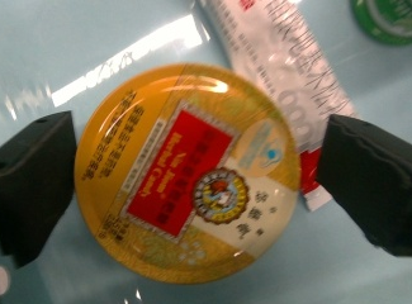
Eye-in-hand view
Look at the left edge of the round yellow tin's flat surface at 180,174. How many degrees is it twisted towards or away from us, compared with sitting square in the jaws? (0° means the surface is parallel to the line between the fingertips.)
towards us by 3 degrees

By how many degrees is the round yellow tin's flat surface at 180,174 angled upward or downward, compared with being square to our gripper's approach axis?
upward by 14 degrees

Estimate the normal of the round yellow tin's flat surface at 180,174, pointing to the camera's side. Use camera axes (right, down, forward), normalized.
x=0.14, y=0.06, z=-0.99

